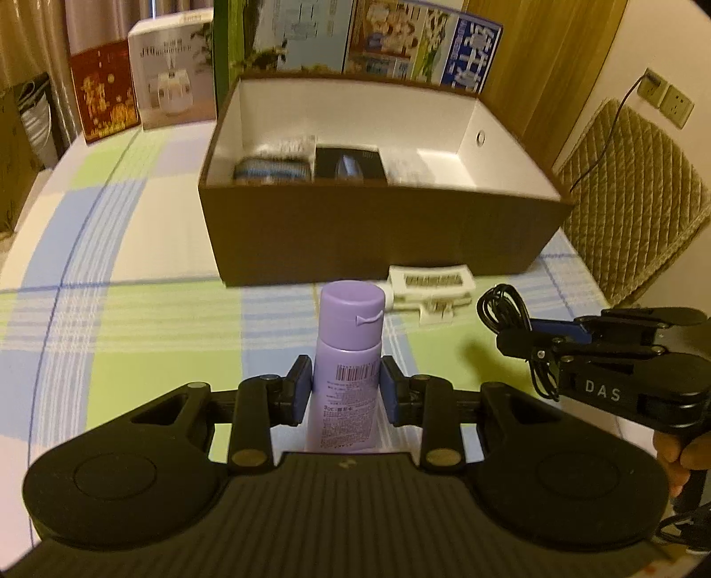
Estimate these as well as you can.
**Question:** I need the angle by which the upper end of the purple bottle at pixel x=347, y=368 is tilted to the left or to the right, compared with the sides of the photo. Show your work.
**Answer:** Ends: upper x=356, y=280; lower x=338, y=454
Result: 6 degrees to the right

